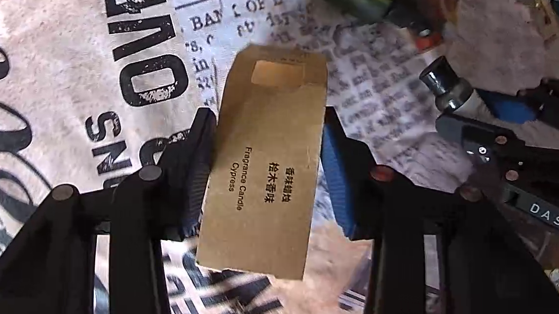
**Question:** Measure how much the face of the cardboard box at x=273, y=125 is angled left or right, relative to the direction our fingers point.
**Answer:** right by 4 degrees

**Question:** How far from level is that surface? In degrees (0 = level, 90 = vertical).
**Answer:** 8 degrees

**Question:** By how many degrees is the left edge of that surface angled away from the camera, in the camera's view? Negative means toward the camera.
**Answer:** -5

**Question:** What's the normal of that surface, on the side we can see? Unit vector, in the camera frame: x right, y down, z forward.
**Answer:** x=0.11, y=0.09, z=-0.99

